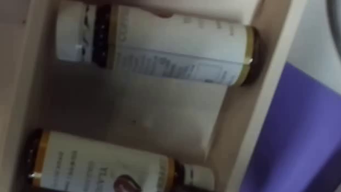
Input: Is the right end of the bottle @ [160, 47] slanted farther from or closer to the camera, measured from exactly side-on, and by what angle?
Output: 7 degrees farther
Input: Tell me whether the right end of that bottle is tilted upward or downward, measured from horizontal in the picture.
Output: down
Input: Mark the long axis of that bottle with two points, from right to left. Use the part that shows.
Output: [263, 61] and [56, 32]
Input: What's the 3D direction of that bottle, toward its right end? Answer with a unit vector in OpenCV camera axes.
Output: x=0.98, y=0.12, z=0.16
